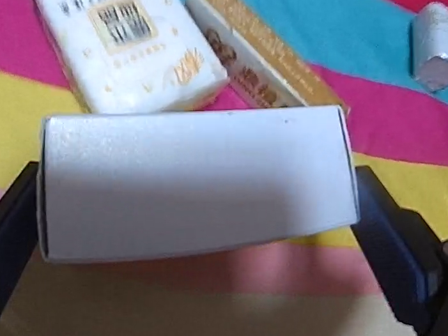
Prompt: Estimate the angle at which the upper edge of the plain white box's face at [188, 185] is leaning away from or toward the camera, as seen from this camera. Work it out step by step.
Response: Normal (right, down, forward): (0.22, -0.14, -0.97)
Result: Away from the camera by 6°.

